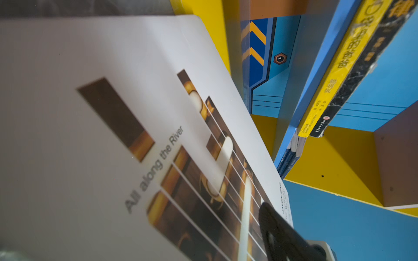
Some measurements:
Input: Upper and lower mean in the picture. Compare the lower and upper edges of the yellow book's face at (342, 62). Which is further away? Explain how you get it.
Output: Normal (right, down, forward): x=-0.26, y=0.84, z=-0.47
Result: Lower
